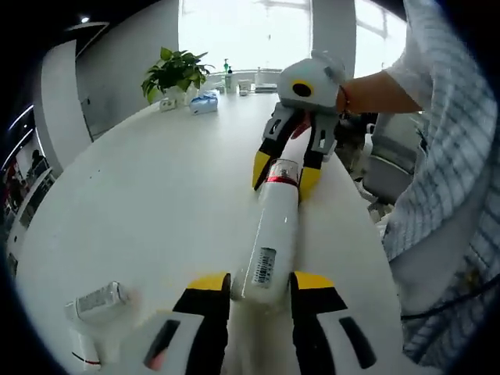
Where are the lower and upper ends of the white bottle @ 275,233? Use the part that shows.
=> 262,305 and 286,159
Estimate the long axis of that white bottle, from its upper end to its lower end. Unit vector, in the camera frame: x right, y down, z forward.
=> x=-0.23, y=0.60, z=-0.76
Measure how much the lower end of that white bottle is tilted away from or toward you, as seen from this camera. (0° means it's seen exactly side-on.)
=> 46 degrees toward
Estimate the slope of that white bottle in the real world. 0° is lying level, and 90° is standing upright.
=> 3 degrees
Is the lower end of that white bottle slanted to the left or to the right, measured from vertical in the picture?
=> left
